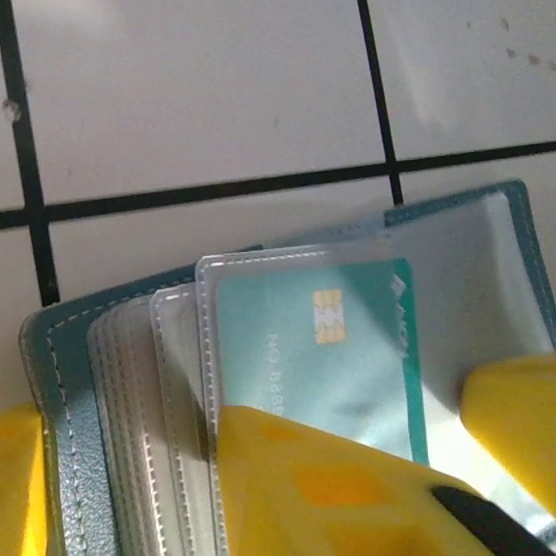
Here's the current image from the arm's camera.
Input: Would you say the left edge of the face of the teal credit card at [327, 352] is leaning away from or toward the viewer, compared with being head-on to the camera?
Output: Toward.
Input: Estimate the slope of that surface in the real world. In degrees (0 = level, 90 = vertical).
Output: 2°.
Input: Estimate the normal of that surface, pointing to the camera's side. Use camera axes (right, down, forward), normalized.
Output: x=0.65, y=0.02, z=-0.76
